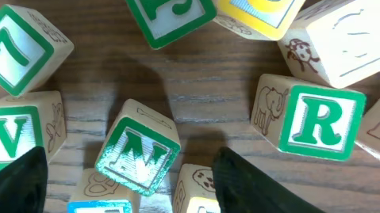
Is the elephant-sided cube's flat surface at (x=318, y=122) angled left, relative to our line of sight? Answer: no
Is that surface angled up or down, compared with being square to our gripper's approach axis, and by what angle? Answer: 18 degrees up
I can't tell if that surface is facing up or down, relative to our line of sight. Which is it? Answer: down
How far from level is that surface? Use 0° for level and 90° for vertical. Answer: 2 degrees
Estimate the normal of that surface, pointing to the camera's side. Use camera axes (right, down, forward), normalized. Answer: [0.13, 0.27, -0.95]
